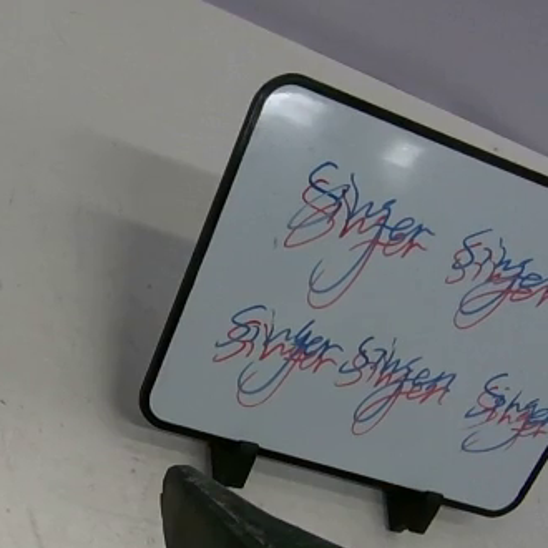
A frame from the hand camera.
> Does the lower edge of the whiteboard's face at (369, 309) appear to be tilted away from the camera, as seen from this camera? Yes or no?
yes
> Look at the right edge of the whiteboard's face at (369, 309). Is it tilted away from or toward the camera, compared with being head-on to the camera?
away
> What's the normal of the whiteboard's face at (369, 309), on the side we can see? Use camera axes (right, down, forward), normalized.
(0.47, 0.16, -0.87)
